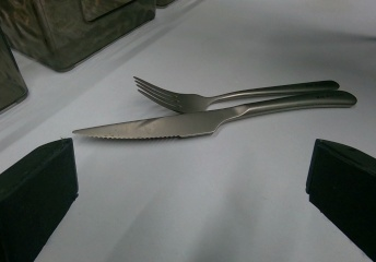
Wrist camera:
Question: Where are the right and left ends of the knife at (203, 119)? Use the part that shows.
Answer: (355, 93) and (75, 141)

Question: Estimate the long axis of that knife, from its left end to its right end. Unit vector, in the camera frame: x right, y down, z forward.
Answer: (0.94, -0.17, 0.29)

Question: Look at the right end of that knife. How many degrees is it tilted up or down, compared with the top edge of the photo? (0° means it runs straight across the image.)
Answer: 10 degrees up

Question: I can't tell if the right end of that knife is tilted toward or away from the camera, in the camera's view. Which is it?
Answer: Away

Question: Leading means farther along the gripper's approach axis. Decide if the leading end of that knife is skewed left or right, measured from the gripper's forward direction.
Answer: Right

